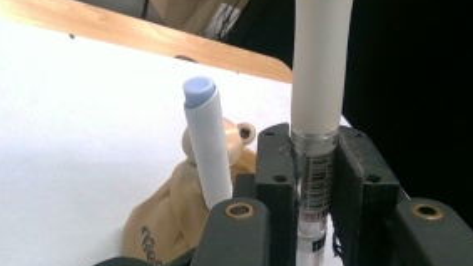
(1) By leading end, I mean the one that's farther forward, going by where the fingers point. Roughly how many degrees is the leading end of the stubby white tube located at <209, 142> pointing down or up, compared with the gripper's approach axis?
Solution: 64° down
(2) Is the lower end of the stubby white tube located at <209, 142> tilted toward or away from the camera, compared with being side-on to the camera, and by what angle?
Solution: 43° away
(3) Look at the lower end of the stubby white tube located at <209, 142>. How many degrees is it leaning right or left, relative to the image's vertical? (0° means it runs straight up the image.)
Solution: 10° right
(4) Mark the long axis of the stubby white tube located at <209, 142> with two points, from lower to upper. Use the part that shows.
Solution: <221, 206> and <197, 77>
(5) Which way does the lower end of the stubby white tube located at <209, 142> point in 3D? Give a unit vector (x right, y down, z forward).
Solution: x=0.08, y=0.76, z=0.65
